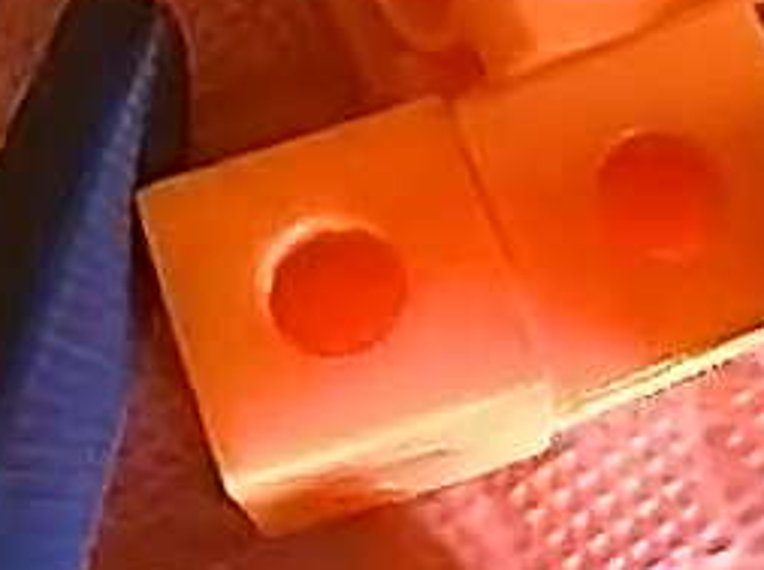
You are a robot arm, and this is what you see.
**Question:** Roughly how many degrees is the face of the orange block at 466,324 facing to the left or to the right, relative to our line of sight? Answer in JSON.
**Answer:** {"direction": "right", "degrees": 3}

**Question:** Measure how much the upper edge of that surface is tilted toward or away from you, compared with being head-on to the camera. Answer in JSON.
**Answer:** {"direction": "away", "degrees": 6}

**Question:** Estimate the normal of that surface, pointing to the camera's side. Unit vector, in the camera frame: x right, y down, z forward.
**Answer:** (0.01, -0.13, -0.99)

